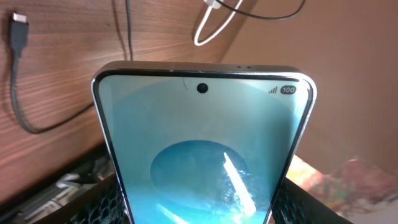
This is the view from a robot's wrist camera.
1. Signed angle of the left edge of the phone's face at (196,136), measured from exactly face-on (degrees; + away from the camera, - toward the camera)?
3
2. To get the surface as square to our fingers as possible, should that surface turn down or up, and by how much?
Turn it 4 degrees up.
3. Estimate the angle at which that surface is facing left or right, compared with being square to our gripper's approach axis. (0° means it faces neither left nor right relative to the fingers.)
1 degree left.
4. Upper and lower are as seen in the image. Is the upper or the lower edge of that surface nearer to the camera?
Upper.
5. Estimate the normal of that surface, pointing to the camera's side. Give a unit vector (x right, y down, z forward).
x=-0.03, y=0.49, z=-0.87
